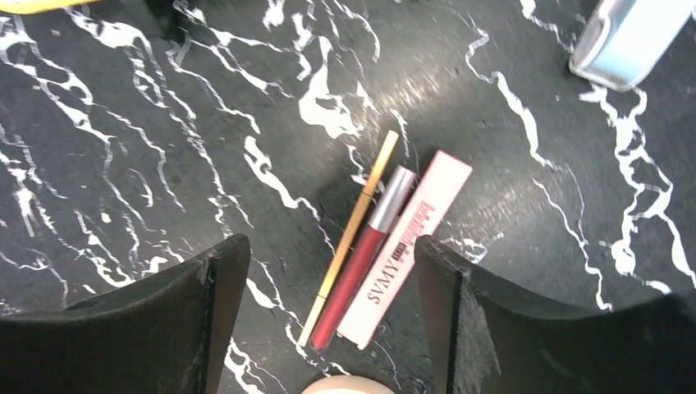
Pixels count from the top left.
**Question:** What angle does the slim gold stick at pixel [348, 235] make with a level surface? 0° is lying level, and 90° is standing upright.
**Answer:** 0 deg

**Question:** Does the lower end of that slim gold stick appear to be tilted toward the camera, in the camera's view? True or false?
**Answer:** false

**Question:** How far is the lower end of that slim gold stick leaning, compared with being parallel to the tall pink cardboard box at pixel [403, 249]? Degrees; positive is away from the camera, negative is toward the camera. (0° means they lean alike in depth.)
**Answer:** 0

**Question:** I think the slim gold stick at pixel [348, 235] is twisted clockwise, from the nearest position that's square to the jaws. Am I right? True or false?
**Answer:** true

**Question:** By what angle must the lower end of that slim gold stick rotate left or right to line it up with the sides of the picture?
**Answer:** turn it right by 24 deg

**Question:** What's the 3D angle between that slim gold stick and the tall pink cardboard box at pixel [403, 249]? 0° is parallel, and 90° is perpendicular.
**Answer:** 5 deg

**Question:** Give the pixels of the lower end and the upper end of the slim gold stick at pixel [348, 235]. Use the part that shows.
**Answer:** [300, 345] and [394, 131]

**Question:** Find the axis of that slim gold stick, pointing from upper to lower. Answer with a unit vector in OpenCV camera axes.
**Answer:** (-0.38, 0.90, 0.23)

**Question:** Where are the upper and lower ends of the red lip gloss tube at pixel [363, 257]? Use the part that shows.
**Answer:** [409, 170] and [313, 348]

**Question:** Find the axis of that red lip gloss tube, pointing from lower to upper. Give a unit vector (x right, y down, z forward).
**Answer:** (0.44, -0.87, -0.22)

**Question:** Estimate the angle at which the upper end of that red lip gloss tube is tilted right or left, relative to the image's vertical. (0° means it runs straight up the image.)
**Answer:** right by 28 deg

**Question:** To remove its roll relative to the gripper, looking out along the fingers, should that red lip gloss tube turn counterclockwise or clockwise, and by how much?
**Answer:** turn it counterclockwise by 31 deg

